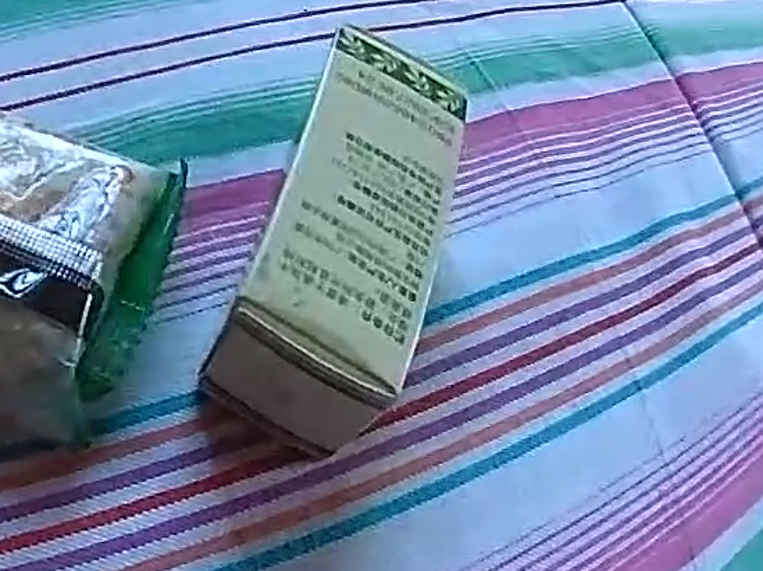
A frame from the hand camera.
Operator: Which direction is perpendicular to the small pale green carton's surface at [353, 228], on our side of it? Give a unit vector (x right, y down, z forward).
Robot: x=0.43, y=-0.47, z=-0.77
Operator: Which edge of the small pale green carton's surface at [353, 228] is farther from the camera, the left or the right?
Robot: right
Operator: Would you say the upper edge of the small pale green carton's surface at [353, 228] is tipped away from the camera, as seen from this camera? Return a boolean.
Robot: true
